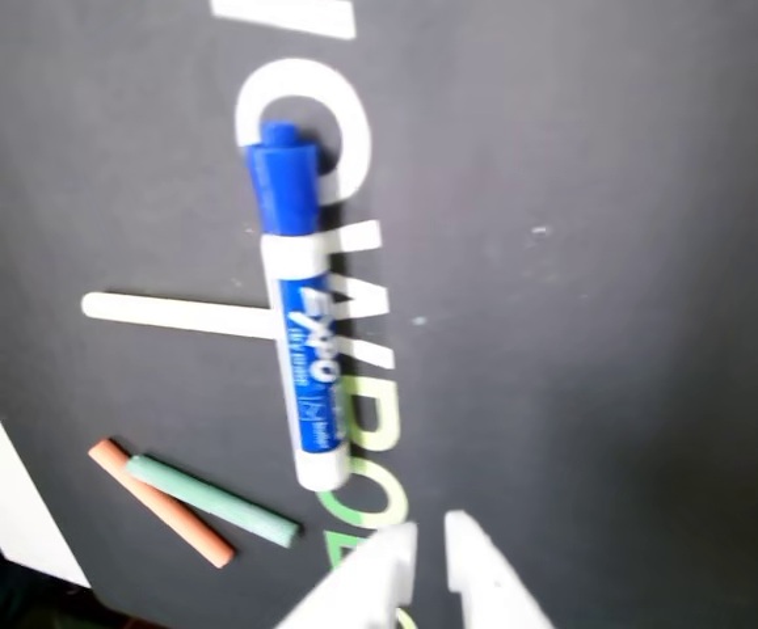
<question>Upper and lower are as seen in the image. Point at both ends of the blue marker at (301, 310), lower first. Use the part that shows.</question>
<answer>(323, 491) and (277, 122)</answer>
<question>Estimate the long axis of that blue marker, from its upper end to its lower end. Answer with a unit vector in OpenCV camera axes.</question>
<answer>(0.04, 0.92, 0.40)</answer>
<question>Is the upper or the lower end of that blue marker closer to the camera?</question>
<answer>Upper</answer>
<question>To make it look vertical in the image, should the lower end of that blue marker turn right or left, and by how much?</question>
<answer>Turn it left by 7 degrees</answer>
